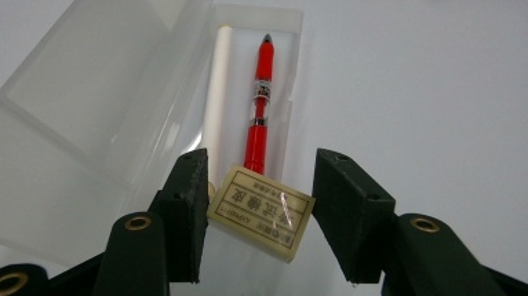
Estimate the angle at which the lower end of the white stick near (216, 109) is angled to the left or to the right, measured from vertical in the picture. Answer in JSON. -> {"direction": "left", "degrees": 6}
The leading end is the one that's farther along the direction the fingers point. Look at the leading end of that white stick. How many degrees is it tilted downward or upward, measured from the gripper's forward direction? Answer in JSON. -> {"direction": "up", "degrees": 41}
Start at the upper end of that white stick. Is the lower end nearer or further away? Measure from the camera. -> Nearer
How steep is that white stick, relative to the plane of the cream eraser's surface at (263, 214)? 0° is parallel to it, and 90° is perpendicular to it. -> 9 degrees
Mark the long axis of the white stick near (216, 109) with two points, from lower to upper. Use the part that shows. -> (208, 187) and (224, 26)
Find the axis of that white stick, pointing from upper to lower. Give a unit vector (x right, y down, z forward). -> [0.01, 0.84, -0.54]
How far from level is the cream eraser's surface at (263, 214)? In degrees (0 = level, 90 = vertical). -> 9 degrees
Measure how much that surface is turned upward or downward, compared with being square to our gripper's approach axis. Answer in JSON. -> {"direction": "up", "degrees": 40}
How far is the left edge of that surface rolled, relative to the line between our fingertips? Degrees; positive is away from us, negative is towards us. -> 0
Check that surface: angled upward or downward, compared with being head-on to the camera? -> Up
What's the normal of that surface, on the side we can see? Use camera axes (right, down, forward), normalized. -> [0.08, -0.40, -0.91]
